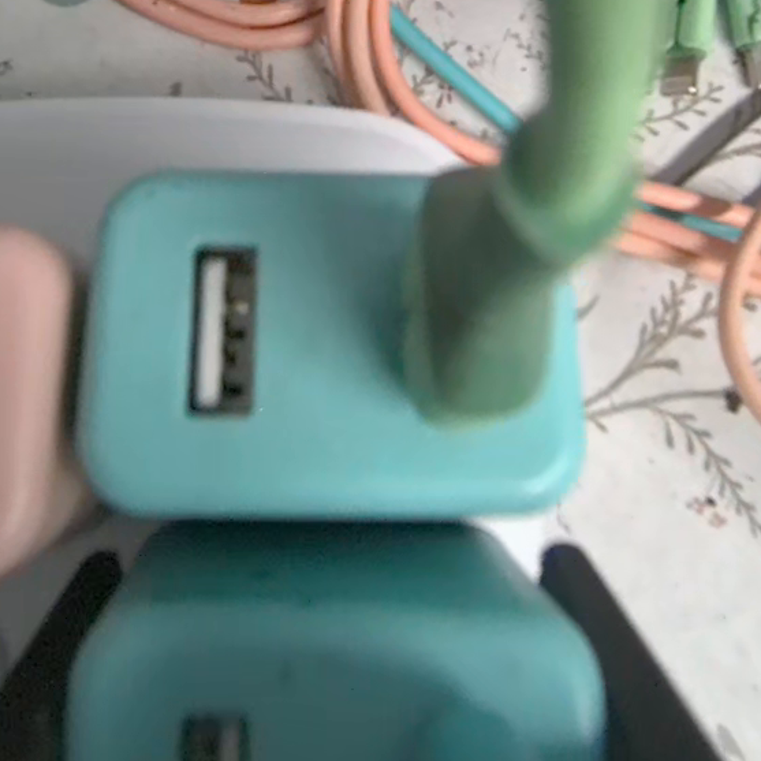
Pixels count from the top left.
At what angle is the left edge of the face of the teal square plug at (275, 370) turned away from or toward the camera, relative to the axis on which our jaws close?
0°
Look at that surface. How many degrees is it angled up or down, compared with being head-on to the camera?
2° up
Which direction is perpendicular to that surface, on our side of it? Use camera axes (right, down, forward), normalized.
(0.07, -0.03, -1.00)
